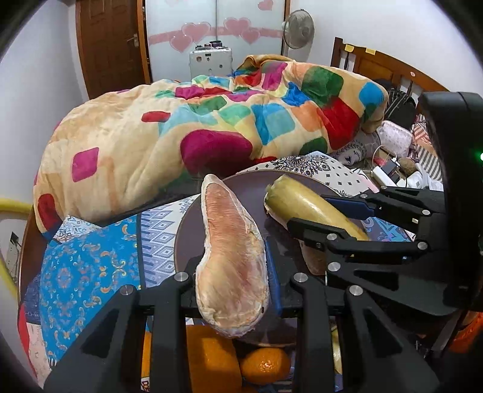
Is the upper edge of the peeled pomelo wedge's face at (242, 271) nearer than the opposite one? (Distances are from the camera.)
no
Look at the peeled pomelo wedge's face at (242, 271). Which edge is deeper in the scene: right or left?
the right edge
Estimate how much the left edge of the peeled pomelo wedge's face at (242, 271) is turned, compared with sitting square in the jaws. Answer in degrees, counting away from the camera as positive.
-27
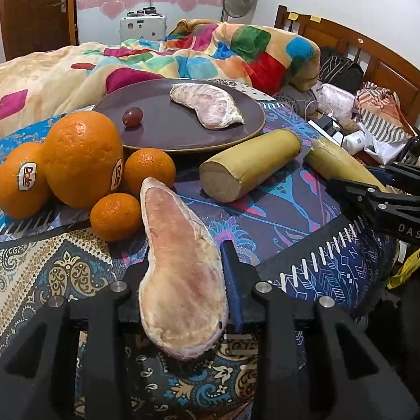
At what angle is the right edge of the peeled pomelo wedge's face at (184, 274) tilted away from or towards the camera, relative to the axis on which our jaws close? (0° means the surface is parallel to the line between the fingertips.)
away from the camera by 15 deg
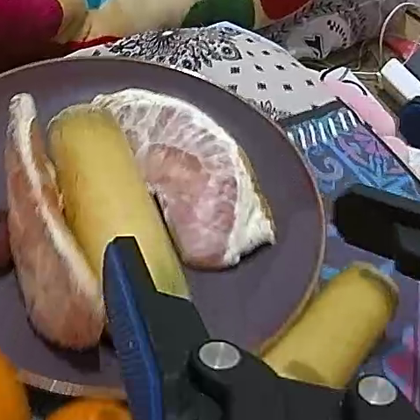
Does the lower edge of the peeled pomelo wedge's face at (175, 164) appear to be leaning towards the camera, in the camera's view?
yes
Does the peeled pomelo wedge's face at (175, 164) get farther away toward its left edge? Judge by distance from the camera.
yes
